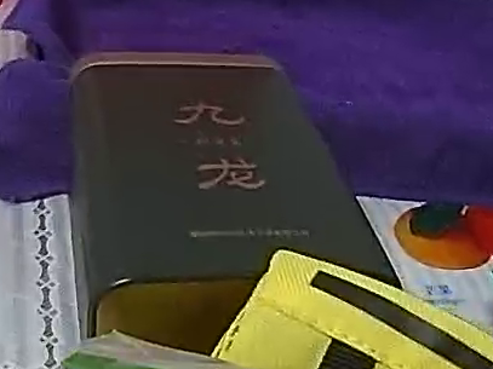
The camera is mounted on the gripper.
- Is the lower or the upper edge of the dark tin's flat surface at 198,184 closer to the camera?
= lower
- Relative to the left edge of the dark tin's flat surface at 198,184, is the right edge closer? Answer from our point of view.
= nope
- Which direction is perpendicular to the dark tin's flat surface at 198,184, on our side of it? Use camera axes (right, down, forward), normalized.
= [0.14, -0.81, -0.57]
